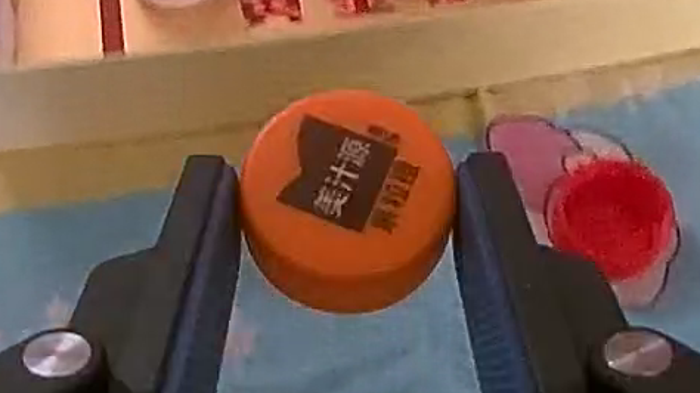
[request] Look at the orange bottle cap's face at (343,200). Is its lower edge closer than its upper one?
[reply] Yes
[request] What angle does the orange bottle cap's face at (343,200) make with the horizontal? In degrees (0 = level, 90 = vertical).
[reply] 12 degrees
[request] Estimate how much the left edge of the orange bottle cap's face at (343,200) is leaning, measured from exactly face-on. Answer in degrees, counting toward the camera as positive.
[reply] 3
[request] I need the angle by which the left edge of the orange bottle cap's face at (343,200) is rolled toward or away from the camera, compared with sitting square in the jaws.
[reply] 2 degrees toward the camera
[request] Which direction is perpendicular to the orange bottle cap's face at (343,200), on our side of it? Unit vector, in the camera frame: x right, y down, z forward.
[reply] [0.05, -0.38, -0.92]
